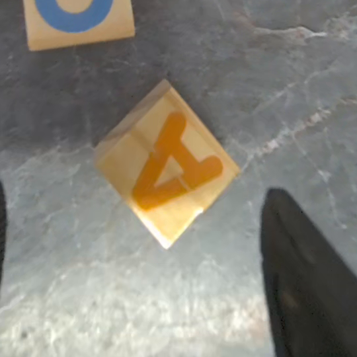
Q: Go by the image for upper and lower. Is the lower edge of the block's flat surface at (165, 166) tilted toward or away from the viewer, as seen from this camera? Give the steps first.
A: Normal (right, down, forward): (0.20, 0.34, -0.92)
Result: away from the viewer
